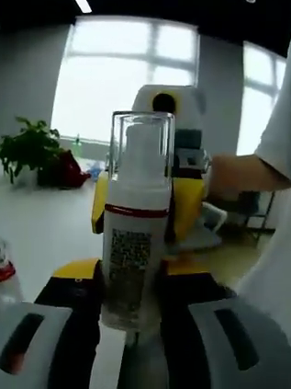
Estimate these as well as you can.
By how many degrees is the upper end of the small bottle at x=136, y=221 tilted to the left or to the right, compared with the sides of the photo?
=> to the right by 5°
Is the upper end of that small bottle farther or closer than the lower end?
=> closer
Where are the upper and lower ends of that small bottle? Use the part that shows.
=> x=143, y=111 and x=125, y=329
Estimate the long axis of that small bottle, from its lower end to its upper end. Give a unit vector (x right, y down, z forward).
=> [0.07, -0.99, -0.12]
